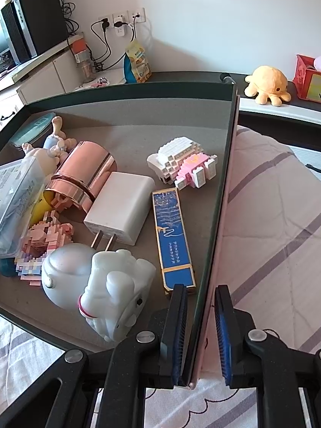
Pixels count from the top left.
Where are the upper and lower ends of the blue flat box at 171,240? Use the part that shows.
163,189 and 181,290
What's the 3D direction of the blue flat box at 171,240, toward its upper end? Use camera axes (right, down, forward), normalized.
[-0.13, -0.81, 0.57]
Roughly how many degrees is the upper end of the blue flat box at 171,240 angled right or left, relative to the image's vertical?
Left by 10 degrees
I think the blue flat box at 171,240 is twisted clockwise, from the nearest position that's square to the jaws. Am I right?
Nope
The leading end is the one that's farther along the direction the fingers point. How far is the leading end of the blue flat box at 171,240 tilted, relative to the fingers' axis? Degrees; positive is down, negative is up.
-46
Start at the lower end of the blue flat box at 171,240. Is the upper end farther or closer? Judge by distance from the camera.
Farther
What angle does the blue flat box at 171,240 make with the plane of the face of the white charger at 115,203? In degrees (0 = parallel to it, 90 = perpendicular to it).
1 degree
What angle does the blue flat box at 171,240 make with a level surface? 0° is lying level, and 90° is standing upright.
1 degree
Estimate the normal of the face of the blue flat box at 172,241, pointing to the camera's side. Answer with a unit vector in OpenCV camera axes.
[-0.16, -0.55, -0.82]
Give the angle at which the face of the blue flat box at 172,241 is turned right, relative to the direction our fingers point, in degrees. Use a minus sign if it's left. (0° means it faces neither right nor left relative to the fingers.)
-2
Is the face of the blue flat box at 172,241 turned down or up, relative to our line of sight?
Up
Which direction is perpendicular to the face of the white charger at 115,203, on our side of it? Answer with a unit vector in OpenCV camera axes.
[-0.15, -0.54, -0.83]
